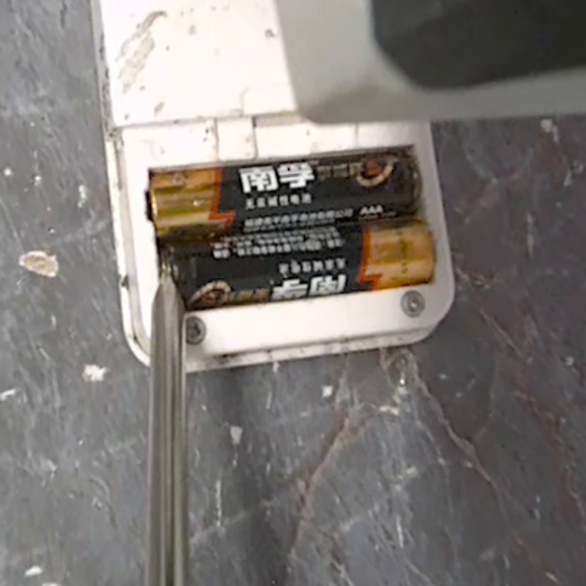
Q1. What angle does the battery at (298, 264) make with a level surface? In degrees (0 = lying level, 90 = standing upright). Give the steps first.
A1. Ends: right (434, 249); left (167, 280)
Axis, left to right (right, down, forward): x=0.97, y=-0.11, z=0.22
Up: x=0.29, y=-0.08, z=-0.95
Result: 5 deg.

